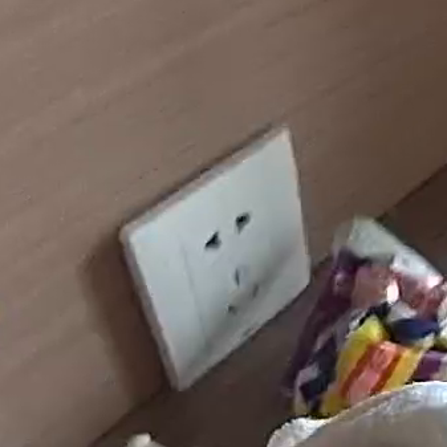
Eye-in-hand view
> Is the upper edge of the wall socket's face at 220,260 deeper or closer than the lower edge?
Closer.
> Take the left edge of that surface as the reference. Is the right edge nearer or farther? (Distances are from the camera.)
Farther.
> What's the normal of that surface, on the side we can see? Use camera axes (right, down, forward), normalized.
[0.65, 0.33, -0.68]
